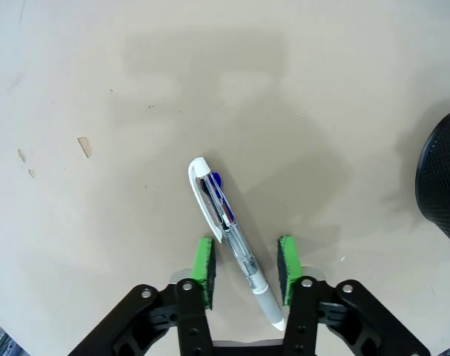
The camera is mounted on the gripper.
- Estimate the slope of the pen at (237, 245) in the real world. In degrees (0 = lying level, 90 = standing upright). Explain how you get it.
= Ends: upper (192, 160); lower (284, 329)
Axis, lower to upper (right, down, forward): (-0.42, -0.86, -0.29)
Up: (-0.07, 0.37, -0.92)
Result: 1 degree
